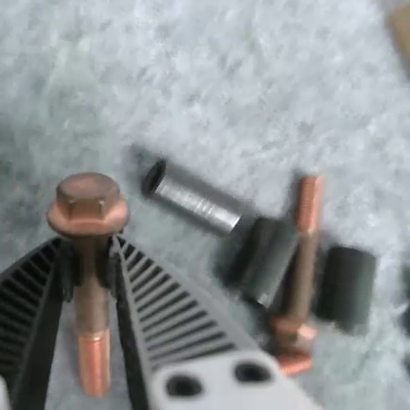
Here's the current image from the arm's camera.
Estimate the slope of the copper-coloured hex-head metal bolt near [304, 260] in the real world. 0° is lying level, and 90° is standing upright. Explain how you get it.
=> Ends: lower [292, 348]; upper [316, 175]
Axis, upper to lower (right, down, forward): [-0.23, 0.85, -0.47]
Up: [0.53, -0.19, -0.83]
Result: 7°.
